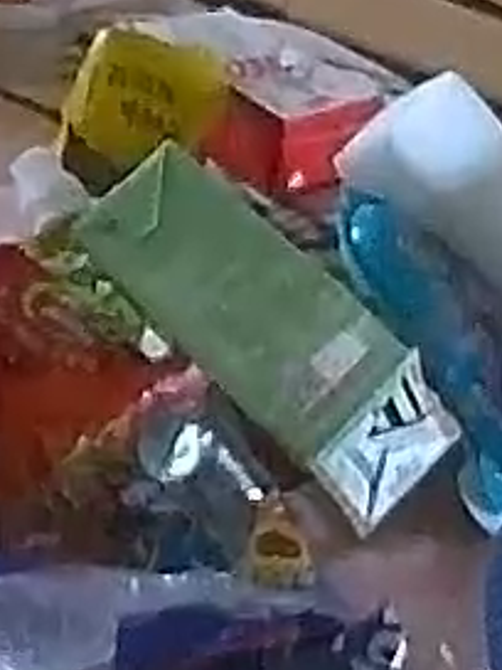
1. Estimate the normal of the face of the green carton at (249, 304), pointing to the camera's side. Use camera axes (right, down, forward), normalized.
x=-0.24, y=-0.36, z=-0.90
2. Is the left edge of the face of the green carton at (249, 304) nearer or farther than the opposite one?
Farther
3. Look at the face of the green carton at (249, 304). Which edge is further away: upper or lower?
The upper edge
